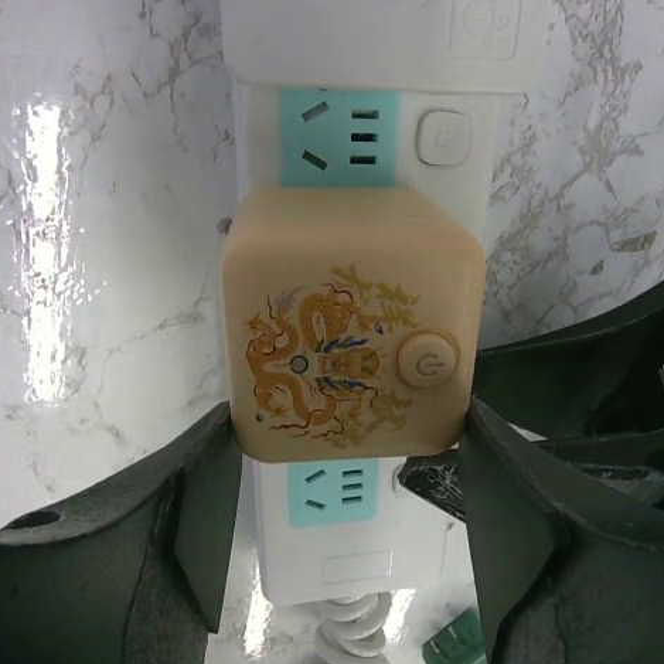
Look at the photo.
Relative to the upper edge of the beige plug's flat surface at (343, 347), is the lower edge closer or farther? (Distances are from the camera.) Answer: farther
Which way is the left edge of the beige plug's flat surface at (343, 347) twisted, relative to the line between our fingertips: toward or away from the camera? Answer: toward
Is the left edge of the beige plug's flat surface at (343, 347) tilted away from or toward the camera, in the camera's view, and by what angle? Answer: 7° toward
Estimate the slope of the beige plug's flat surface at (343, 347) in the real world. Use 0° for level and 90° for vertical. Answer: 12°
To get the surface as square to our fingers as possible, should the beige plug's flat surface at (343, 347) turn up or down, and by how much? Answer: turn it 29° down
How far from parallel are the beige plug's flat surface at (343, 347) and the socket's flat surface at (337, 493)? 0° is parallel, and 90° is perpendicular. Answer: 5°
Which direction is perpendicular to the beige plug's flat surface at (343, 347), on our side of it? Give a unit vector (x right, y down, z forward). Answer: (0.10, 0.34, -0.93)
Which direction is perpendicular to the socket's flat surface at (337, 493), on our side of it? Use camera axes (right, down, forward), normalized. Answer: (0.15, 0.40, -0.90)
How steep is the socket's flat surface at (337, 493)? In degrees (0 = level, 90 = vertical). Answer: 8°
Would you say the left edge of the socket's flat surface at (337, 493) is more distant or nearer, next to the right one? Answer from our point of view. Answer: nearer
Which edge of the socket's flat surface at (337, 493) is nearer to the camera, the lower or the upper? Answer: upper
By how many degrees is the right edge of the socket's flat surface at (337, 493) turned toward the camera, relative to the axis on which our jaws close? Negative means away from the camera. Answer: -11
